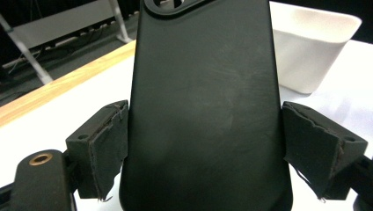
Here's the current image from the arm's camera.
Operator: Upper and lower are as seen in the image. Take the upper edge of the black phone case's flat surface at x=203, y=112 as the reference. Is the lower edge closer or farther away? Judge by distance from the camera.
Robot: Closer.
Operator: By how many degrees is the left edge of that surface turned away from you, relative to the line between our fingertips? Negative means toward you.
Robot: -1
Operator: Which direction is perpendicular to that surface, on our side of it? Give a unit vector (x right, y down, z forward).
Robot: [0.03, -0.23, -0.97]
